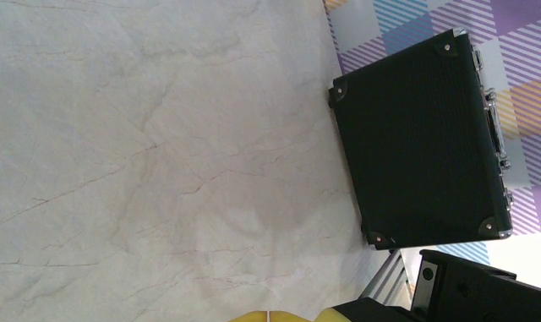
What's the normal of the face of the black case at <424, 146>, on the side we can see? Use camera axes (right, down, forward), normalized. (-0.59, 0.14, -0.80)
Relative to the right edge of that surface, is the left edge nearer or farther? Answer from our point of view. farther
